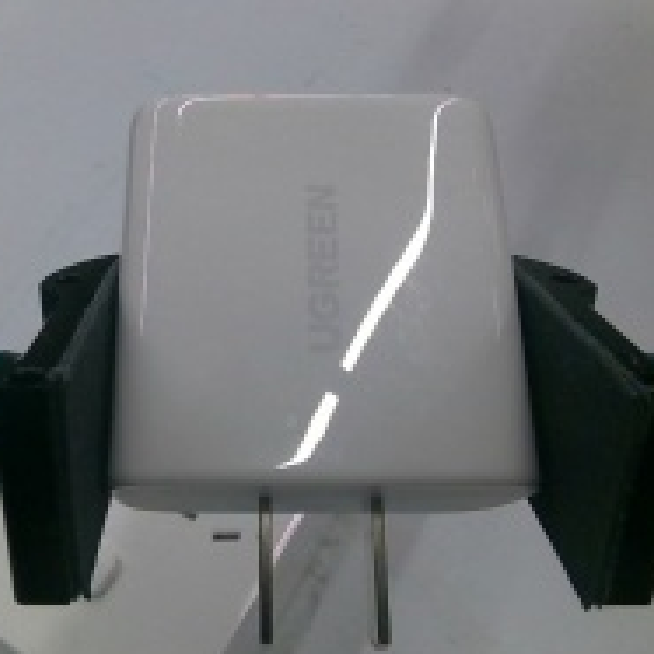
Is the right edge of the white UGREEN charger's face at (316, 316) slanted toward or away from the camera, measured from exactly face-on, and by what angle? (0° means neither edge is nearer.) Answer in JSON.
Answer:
{"direction": "away", "degrees": 4}
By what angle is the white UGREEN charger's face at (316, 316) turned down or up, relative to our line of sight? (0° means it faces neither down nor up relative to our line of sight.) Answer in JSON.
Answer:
{"direction": "up", "degrees": 18}
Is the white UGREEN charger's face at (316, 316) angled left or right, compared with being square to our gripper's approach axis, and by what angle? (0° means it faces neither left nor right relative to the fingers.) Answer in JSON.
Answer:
{"direction": "left", "degrees": 2}
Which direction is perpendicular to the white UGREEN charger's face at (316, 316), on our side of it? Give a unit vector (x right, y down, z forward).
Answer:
(0.08, -0.30, -0.95)
